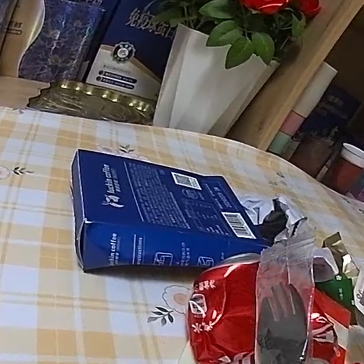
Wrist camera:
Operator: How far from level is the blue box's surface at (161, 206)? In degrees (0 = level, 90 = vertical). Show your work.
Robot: Normal (right, down, forward): [0.39, -0.84, -0.38]
Up: [0.38, -0.84, -0.40]
Result: 1°
